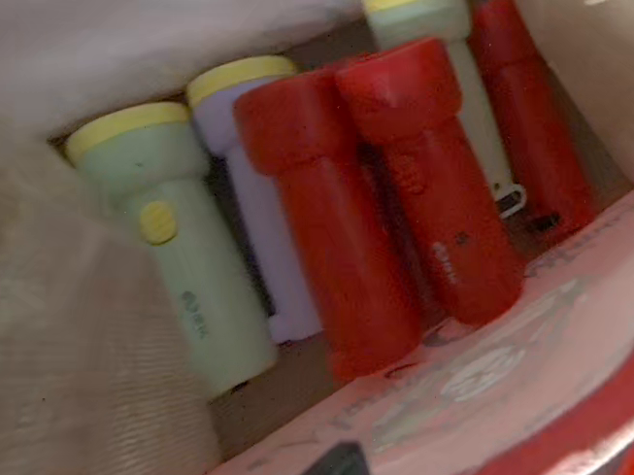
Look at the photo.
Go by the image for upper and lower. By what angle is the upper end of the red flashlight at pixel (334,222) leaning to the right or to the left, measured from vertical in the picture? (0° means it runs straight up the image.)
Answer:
left by 20 degrees
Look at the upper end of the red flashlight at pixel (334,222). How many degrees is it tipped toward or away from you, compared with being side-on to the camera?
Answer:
toward by 4 degrees
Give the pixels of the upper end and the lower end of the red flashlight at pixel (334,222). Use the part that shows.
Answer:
(282,78) and (386,366)
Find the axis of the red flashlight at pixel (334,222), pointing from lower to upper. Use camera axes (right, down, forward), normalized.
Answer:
[-0.36, -0.93, -0.08]
